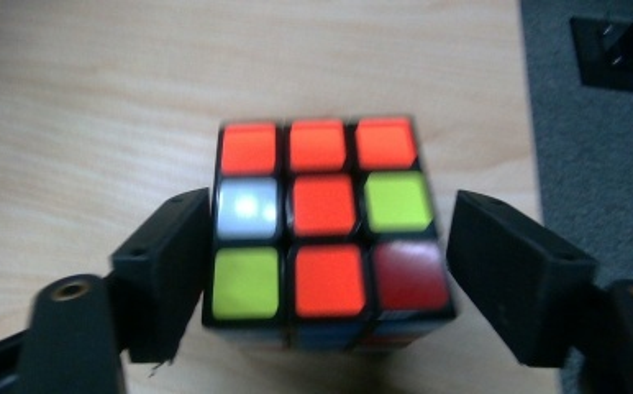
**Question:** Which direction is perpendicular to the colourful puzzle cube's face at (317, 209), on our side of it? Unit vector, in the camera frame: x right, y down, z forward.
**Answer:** x=-0.02, y=-0.50, z=-0.87

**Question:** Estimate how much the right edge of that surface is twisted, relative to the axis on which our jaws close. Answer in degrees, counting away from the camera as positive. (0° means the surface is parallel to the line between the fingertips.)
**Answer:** -5

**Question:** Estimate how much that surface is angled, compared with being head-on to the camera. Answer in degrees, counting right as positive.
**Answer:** -1

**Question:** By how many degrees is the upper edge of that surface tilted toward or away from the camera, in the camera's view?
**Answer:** Away by 28°

